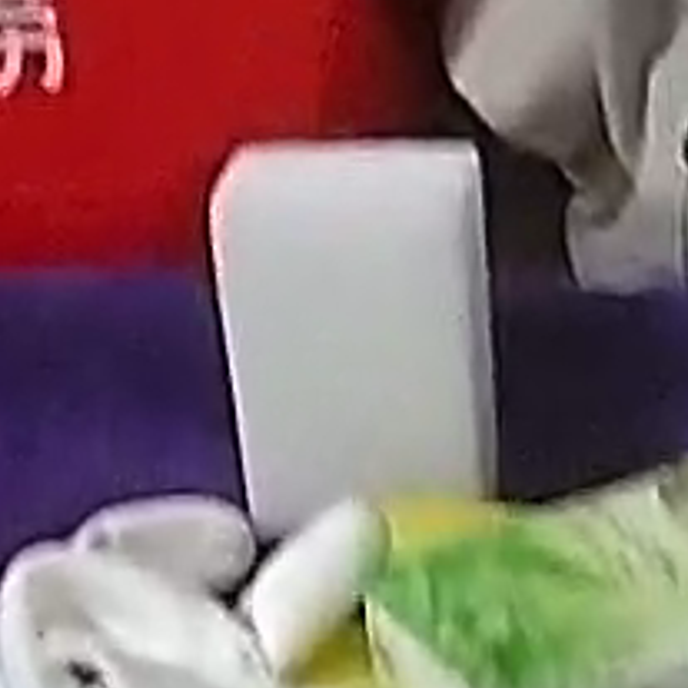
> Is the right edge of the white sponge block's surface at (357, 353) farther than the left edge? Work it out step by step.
Normal (right, down, forward): (-0.22, 0.34, -0.91)
Result: no
